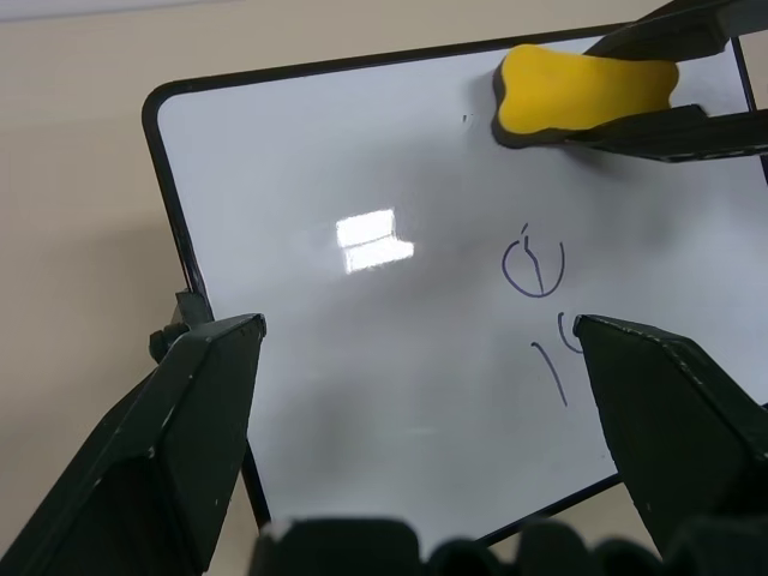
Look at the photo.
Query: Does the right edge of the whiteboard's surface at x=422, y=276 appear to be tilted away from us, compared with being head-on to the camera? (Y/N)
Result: Y
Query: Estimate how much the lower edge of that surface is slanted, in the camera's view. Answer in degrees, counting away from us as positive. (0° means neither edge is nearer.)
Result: -4
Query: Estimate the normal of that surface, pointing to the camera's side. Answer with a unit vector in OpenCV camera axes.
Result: x=0.30, y=-0.04, z=-0.95
